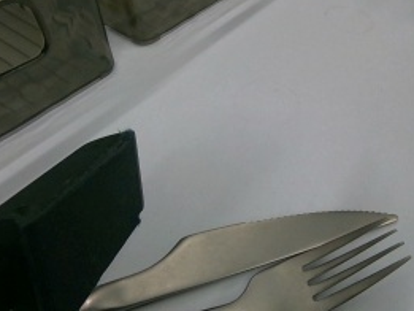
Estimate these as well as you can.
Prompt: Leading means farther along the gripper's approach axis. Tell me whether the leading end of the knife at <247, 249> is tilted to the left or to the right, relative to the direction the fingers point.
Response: to the right

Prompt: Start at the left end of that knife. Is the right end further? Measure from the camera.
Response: yes

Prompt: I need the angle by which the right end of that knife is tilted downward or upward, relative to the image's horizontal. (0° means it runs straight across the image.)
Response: upward by 17°

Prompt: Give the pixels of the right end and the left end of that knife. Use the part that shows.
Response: <391, 205> and <80, 298>

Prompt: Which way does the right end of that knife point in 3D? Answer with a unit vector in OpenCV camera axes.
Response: (0.98, -0.20, 0.08)

